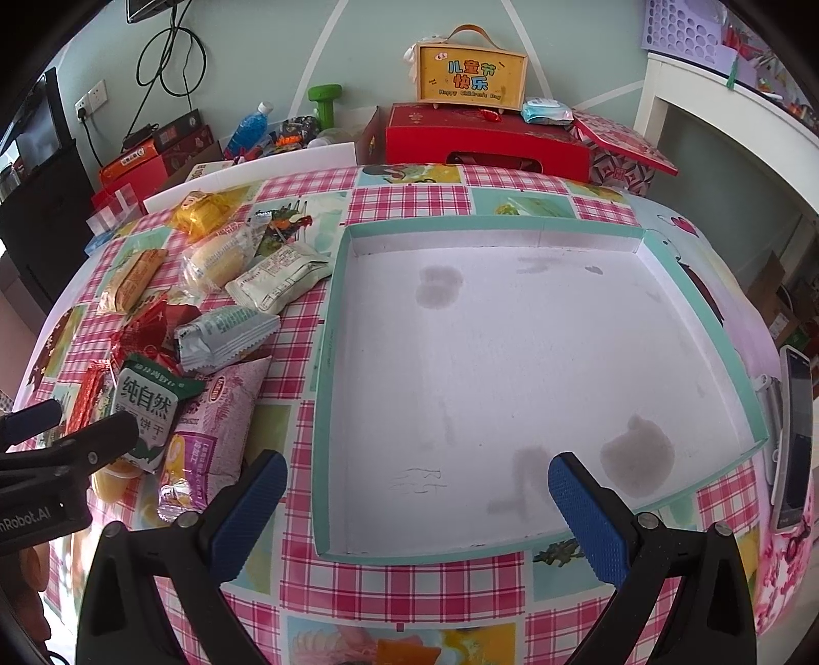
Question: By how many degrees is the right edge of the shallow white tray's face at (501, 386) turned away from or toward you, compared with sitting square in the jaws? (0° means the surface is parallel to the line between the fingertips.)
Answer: toward by 3 degrees

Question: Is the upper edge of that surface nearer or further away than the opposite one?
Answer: further away

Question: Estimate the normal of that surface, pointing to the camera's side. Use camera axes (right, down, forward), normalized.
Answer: x=-0.06, y=-0.62, z=-0.78

